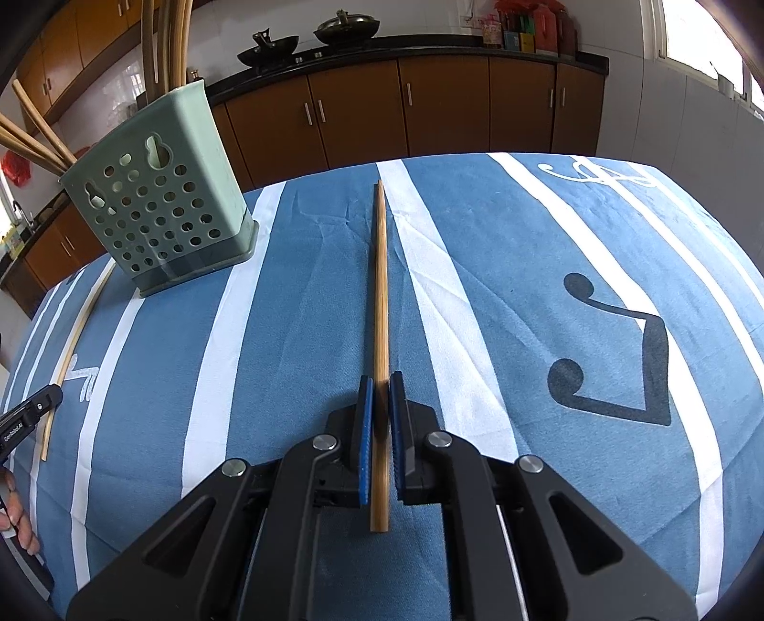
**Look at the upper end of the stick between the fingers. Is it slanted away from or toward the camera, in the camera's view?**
away from the camera

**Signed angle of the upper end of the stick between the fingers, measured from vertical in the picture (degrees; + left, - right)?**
0

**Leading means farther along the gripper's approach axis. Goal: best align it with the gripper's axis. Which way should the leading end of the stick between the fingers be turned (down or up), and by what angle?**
turn it 34° down

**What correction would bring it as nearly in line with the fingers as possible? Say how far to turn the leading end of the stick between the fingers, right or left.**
0°

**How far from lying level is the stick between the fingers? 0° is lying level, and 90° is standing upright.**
1°

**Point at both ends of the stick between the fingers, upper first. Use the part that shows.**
x=381, y=180 and x=381, y=532

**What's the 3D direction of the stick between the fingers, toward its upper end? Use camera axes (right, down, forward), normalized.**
(0.00, -0.75, 0.66)

